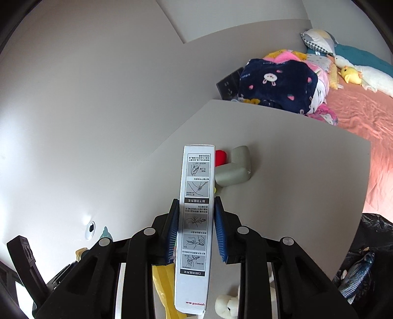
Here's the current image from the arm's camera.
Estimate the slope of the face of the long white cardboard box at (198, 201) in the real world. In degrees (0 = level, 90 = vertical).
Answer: 24°.
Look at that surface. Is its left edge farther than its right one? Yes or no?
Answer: Yes.
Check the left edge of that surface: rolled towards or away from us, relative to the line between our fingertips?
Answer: Away.
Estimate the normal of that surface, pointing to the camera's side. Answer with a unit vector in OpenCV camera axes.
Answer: (-0.16, -0.40, -0.90)
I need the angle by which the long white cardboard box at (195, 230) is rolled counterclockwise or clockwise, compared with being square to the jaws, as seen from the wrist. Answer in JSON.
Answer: {"direction": "CW", "degrees": 4}
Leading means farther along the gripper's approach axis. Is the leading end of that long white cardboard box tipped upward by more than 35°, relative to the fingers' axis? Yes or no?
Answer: Yes.
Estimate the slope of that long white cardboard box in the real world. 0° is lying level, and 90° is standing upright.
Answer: 18°.
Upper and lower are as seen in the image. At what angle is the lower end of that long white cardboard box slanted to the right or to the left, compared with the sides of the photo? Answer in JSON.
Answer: {"direction": "left", "degrees": 4}
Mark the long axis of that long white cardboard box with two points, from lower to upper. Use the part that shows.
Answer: (189, 314) and (200, 144)
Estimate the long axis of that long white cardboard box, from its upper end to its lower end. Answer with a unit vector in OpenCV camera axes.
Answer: (-0.06, 0.93, -0.37)
